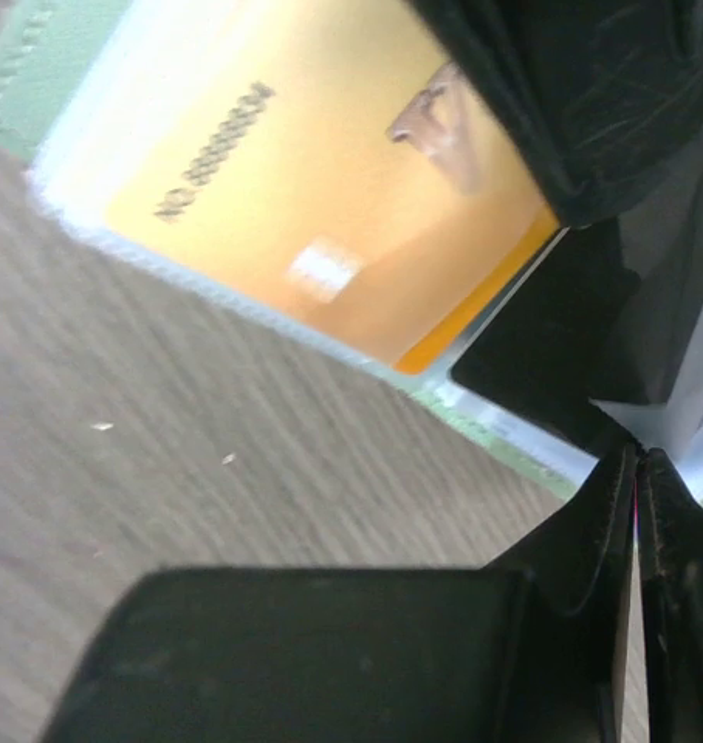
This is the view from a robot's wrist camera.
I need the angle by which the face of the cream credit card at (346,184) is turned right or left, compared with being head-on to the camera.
9° left.

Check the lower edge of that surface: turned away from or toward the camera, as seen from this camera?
Away.

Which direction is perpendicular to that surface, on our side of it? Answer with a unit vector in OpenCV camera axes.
(-0.13, 0.52, -0.84)

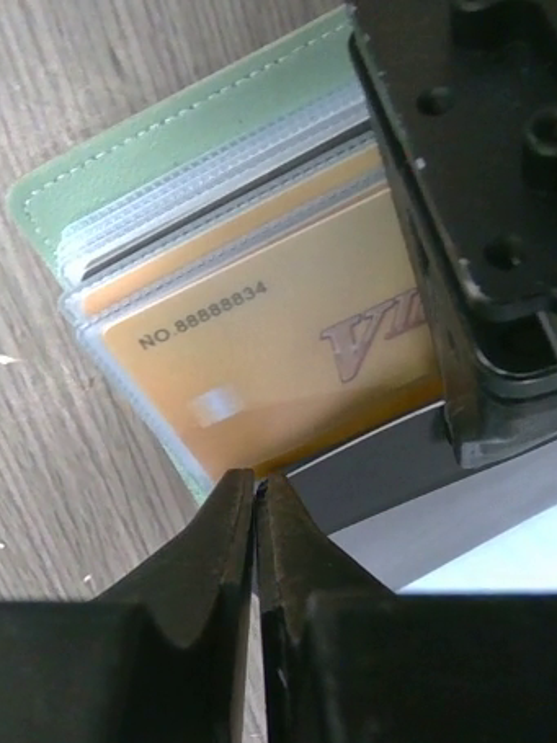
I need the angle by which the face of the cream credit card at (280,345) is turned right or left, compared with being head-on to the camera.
2° right.

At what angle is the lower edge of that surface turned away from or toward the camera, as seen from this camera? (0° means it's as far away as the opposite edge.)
30° away.

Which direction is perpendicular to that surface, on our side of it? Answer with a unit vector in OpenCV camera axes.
(0.02, 0.53, -0.85)

